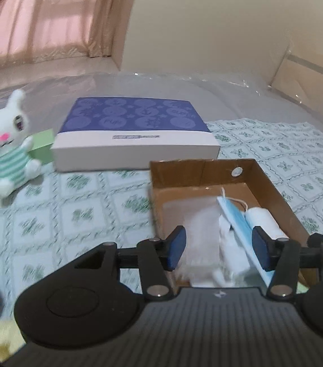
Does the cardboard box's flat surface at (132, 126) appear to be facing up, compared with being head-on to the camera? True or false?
true
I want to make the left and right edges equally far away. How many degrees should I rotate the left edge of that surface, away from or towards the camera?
turn it away from the camera by 5 deg
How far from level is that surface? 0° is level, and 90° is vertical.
0 deg
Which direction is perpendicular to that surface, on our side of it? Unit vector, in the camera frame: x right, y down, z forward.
[0.09, -0.74, -0.67]
